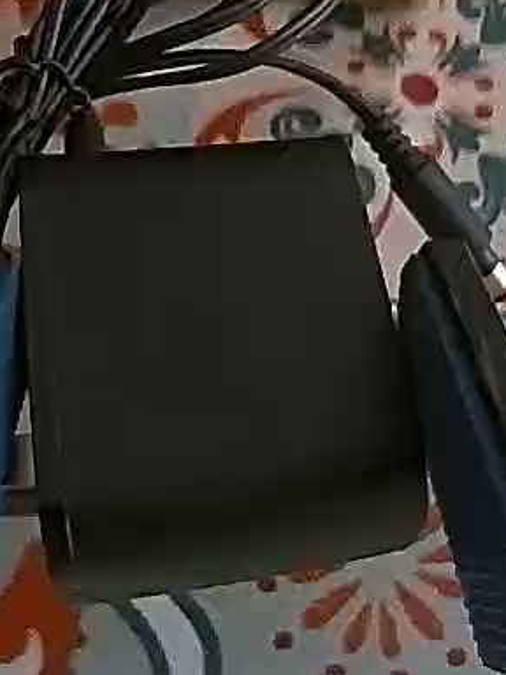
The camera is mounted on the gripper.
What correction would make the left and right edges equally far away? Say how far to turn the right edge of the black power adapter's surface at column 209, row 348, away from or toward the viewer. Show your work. Normal (right, down, forward): [0.06, -0.47, -0.88]
Result: turn it toward the viewer by 2 degrees
